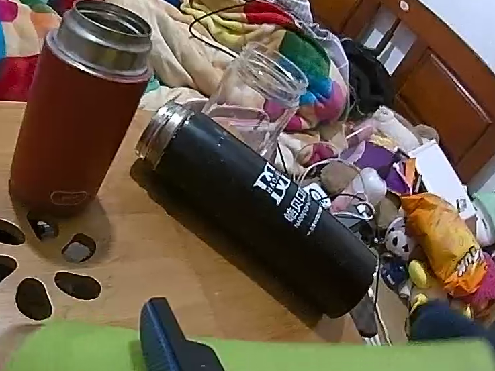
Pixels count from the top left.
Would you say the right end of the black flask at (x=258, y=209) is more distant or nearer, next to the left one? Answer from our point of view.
more distant
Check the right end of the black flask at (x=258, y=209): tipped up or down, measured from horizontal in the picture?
down
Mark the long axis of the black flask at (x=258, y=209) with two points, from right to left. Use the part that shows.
(x=362, y=300) and (x=148, y=124)
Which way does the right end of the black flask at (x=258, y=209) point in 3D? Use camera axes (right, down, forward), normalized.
(0.79, 0.61, 0.08)
